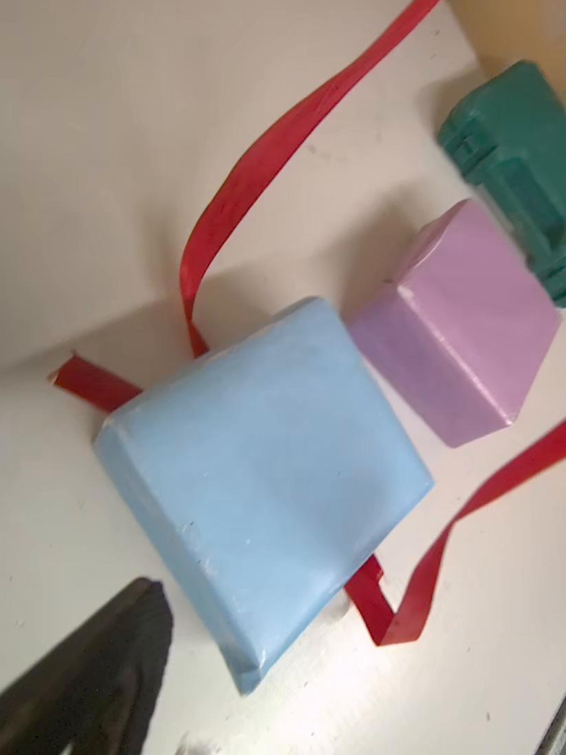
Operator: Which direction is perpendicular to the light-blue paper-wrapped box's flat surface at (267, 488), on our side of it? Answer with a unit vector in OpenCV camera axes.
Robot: [0.35, -0.25, -0.90]
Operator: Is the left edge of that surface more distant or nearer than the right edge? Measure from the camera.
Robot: nearer
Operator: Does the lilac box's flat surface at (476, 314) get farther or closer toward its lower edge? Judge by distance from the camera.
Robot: closer
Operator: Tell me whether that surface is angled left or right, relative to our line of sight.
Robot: right
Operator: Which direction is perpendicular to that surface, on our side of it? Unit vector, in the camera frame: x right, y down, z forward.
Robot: [0.33, -0.25, -0.91]
